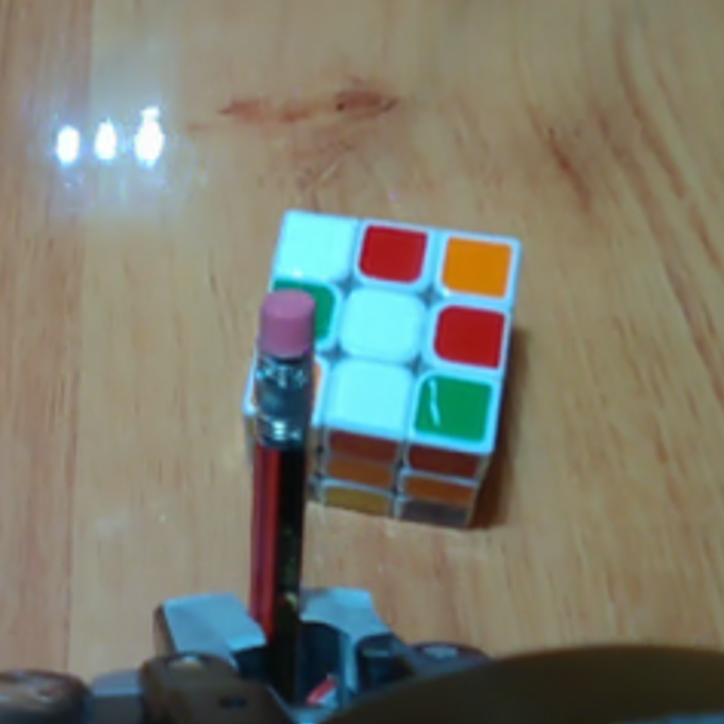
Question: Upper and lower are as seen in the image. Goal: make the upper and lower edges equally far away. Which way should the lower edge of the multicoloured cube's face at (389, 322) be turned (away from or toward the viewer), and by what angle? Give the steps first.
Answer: Normal (right, down, forward): [0.05, -0.41, -0.91]
Result: Turn it 26° away from the viewer

